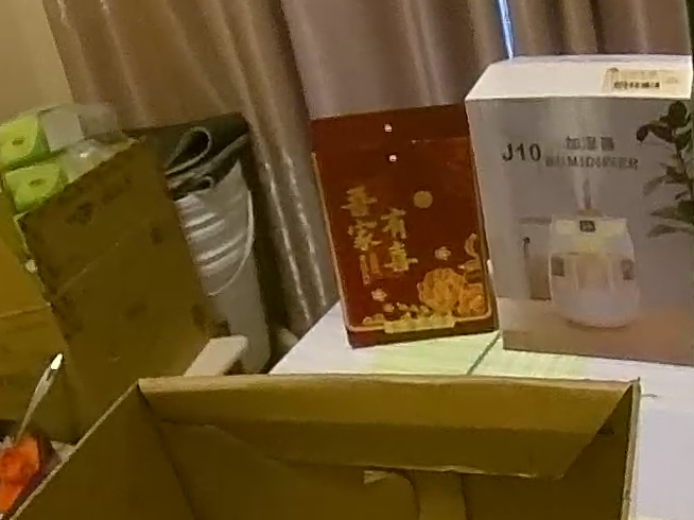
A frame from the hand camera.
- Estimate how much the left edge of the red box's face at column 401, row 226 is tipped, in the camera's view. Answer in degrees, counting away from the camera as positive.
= 8
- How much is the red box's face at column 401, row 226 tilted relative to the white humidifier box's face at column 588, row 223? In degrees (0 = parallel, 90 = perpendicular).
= 14 degrees
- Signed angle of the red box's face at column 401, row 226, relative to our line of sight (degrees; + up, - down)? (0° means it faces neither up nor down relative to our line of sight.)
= -20
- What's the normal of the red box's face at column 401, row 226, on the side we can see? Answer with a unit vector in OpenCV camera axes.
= (-0.18, 0.38, -0.91)
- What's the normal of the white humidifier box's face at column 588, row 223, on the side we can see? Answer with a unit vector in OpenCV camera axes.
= (-0.40, 0.43, -0.81)
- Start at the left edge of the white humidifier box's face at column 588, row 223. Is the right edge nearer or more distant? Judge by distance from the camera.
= nearer
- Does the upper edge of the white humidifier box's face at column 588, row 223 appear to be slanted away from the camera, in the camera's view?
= no
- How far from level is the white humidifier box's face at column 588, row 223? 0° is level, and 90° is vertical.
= 90 degrees
